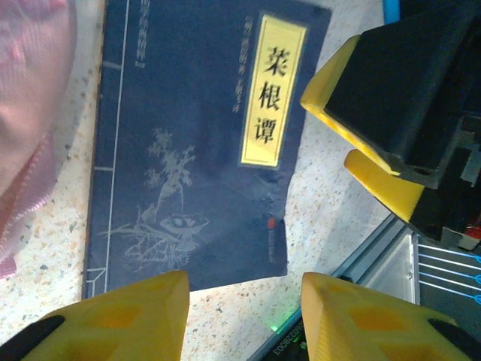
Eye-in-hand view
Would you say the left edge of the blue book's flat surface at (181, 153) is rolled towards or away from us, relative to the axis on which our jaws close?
Towards
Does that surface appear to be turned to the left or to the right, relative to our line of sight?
Right
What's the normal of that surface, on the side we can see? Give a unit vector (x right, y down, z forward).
x=0.58, y=0.12, z=-0.81
